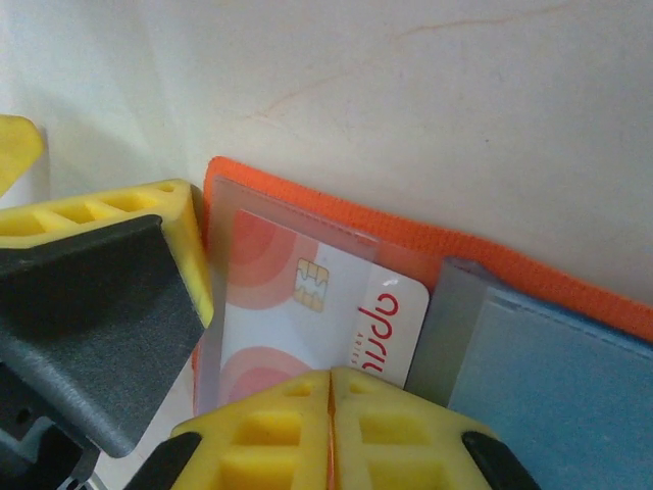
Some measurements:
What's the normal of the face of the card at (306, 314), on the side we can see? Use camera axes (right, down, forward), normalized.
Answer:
x=-0.54, y=0.23, z=-0.81
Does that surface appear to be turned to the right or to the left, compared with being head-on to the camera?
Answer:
Left.
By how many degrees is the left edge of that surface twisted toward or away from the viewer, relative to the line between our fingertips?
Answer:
32 degrees away.
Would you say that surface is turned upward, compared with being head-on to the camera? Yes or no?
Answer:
No.
